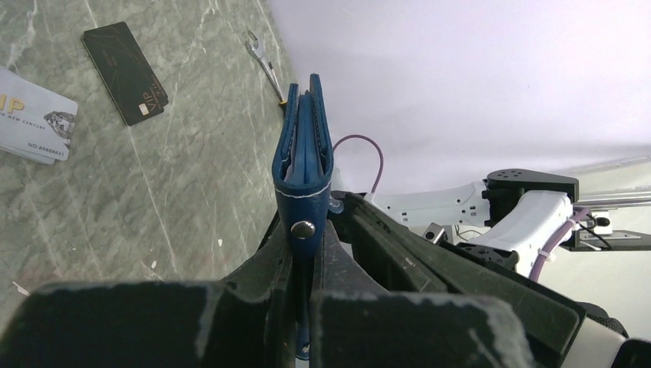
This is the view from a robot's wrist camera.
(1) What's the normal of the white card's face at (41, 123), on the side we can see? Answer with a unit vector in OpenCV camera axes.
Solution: (0.91, -0.12, -0.39)
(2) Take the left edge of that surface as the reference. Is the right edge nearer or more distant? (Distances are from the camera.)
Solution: more distant
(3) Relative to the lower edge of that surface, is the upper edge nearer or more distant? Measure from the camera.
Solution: more distant
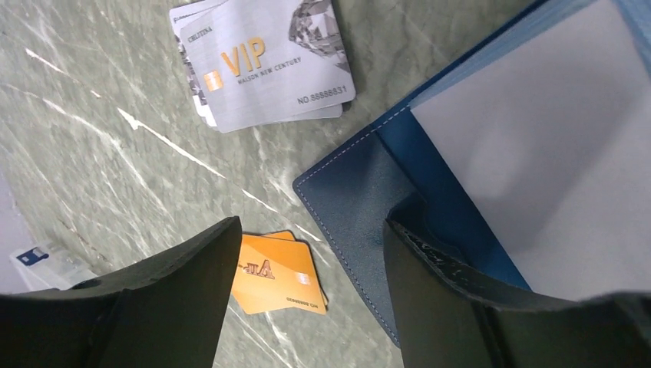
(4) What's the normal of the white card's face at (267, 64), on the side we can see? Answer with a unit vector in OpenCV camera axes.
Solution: (-0.50, 0.42, -0.76)
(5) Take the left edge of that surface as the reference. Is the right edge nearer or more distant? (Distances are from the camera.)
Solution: nearer
